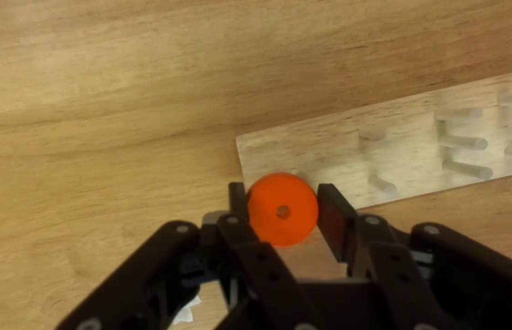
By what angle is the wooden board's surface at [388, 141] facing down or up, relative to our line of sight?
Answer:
5° down
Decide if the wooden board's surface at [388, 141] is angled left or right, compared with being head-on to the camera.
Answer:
right
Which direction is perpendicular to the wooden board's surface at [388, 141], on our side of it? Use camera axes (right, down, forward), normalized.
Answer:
x=0.10, y=0.14, z=-0.99
